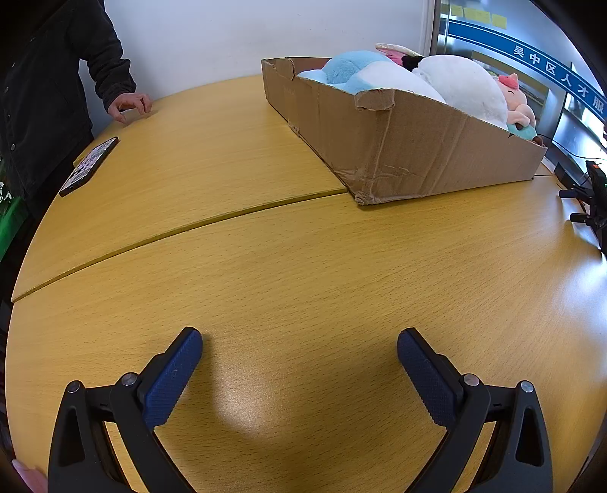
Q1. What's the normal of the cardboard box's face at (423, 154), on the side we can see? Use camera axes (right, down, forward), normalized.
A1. x=0.31, y=0.76, z=-0.57

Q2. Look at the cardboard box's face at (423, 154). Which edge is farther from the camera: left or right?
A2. right

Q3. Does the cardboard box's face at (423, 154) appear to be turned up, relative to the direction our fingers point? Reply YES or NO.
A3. NO

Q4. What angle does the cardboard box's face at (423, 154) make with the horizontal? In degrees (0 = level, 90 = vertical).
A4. 88 deg

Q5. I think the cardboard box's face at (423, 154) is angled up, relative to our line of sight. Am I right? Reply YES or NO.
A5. NO

